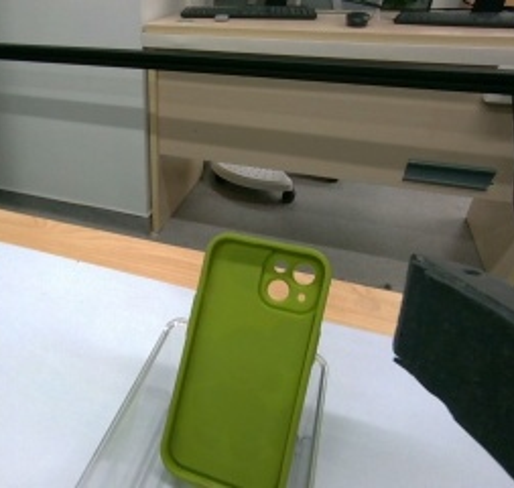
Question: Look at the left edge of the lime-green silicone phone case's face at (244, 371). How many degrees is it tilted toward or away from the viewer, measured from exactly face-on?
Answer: 6 degrees away

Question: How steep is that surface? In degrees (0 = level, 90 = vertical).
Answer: 52 degrees

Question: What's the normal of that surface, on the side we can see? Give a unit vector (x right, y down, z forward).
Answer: (-0.08, -0.15, -0.99)

